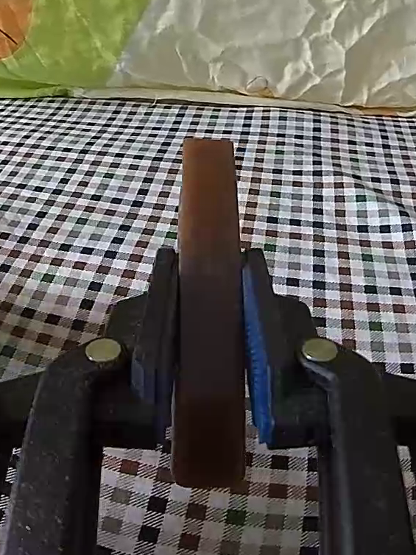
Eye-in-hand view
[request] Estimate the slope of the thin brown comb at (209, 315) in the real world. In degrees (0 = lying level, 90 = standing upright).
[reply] 17 degrees.
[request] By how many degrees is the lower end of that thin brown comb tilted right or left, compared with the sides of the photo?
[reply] 0 degrees.
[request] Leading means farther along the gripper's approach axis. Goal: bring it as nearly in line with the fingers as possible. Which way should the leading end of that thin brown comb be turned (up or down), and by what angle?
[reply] Turn it down by 33 degrees.
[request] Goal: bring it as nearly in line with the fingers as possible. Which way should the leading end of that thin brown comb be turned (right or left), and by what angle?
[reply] 0 degrees.
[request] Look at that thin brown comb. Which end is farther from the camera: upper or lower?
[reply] Upper.
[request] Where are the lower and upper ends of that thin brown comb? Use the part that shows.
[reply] (209, 488) and (209, 138)
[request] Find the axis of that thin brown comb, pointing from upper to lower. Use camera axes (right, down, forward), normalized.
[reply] [0.00, 0.90, -0.44]
